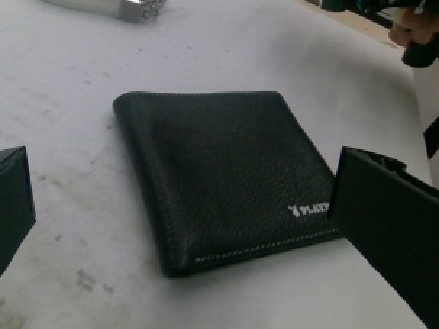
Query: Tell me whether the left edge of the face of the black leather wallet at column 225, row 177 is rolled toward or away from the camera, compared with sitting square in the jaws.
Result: toward
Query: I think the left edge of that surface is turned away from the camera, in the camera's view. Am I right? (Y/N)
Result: N
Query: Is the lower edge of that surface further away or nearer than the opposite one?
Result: nearer
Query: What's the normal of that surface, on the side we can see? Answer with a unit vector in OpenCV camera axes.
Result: [0.39, -0.57, -0.72]
